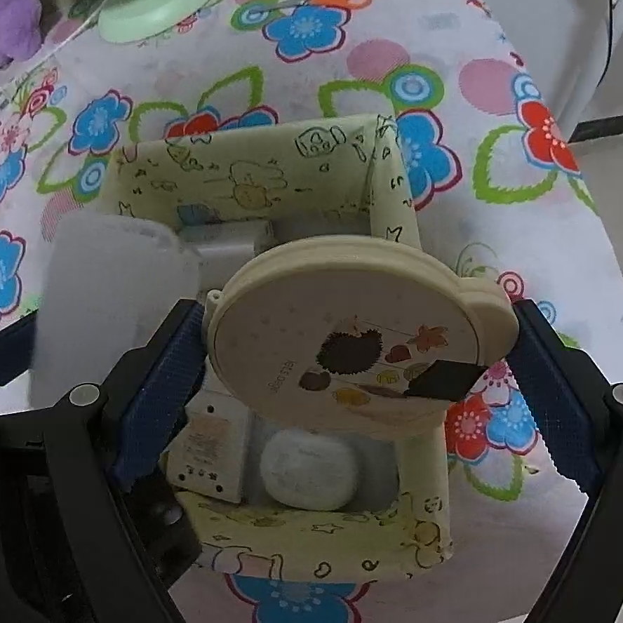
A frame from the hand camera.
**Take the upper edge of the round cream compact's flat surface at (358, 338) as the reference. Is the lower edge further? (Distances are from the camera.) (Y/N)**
Y

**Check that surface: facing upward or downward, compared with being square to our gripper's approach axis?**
down

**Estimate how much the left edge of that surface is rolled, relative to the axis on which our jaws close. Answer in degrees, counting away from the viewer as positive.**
1

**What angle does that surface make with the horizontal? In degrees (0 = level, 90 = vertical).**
57°

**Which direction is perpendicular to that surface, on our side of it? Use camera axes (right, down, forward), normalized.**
[-0.09, 0.68, -0.73]

